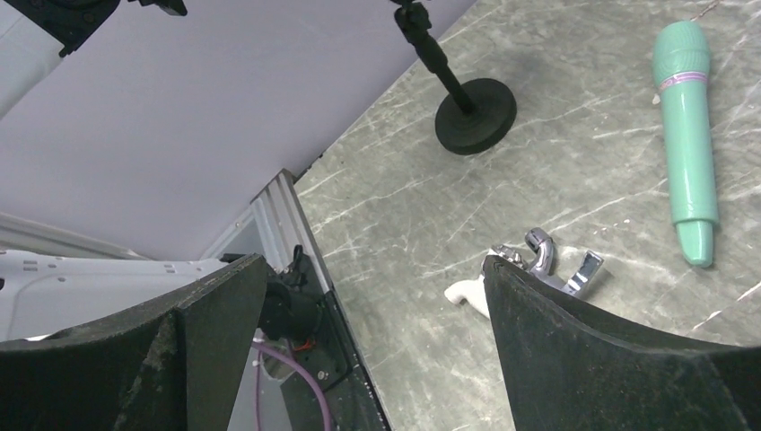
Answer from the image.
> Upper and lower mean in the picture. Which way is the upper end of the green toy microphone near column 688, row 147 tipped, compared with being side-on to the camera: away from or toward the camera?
away
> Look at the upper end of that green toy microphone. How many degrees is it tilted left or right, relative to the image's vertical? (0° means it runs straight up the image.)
6 degrees left
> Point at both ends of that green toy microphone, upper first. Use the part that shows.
column 675, row 23 and column 699, row 267
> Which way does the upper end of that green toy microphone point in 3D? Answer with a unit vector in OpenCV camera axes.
(0.13, -0.95, 0.27)
